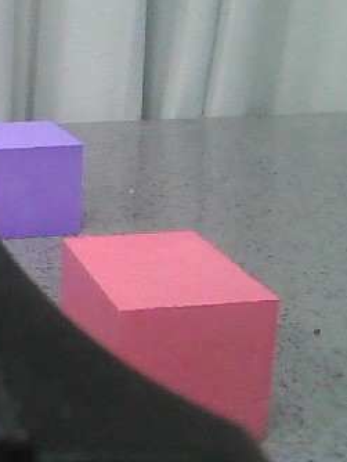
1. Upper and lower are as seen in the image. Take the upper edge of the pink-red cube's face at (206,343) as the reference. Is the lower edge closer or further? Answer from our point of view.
Further
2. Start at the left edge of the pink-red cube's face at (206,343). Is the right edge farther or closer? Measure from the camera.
Farther
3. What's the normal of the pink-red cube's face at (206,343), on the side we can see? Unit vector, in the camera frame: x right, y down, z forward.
[0.44, 0.38, -0.81]
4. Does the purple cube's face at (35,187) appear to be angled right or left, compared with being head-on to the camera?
Right
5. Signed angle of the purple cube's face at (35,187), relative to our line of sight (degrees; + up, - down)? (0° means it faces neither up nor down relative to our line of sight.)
-22
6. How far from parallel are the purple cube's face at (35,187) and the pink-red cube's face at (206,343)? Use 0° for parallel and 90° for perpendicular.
3°
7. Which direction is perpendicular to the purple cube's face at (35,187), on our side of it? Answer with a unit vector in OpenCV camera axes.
[0.47, 0.41, -0.78]
